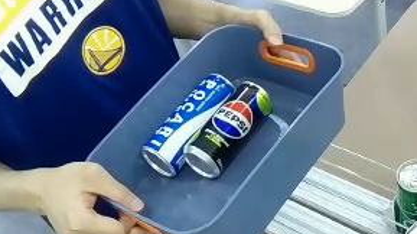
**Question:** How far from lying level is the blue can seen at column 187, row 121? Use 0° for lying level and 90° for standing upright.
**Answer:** 5°

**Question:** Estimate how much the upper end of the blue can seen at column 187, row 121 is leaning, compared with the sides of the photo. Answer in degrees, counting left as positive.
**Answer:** -38

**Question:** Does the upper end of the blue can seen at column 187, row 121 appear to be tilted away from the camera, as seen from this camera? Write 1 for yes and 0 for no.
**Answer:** 1

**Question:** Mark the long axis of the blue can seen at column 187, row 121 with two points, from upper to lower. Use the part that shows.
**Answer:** column 223, row 76 and column 152, row 168

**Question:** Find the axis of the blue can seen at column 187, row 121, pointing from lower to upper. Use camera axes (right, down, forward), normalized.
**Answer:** [0.56, -0.74, 0.36]

